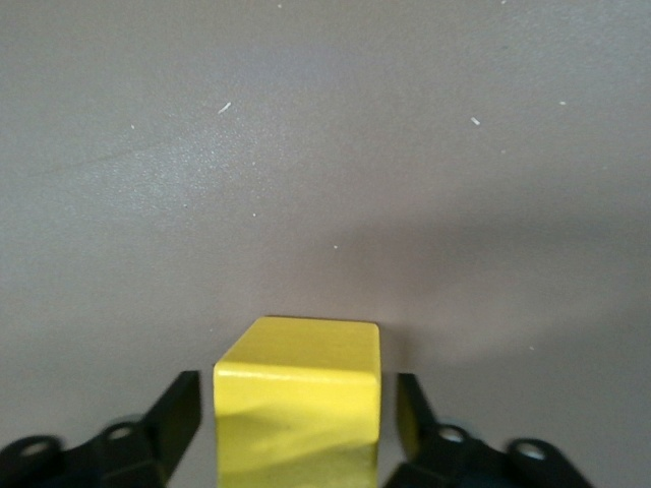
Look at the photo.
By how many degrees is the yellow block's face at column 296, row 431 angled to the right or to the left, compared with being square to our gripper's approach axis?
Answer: 7 degrees left
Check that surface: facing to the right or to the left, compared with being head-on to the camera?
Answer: left
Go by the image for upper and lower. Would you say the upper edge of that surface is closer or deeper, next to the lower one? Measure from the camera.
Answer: closer
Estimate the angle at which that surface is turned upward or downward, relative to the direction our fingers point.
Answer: 0 degrees
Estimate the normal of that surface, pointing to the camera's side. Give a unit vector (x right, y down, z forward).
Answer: (-0.12, 0.12, -0.99)
